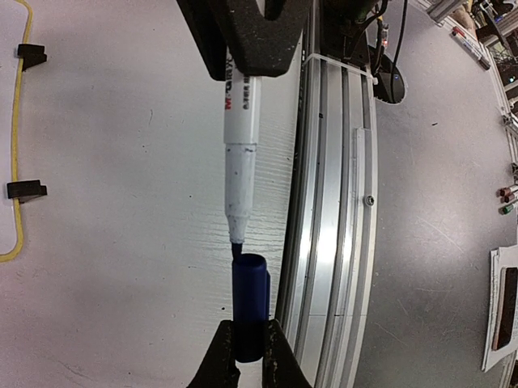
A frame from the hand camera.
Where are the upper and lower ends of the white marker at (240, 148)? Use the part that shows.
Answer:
(244, 54) and (236, 243)
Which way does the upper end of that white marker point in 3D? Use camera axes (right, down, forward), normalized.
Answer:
x=0.05, y=-0.97, z=-0.24
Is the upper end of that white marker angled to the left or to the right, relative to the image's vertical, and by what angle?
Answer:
2 degrees right
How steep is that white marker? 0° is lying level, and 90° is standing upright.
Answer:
25 degrees
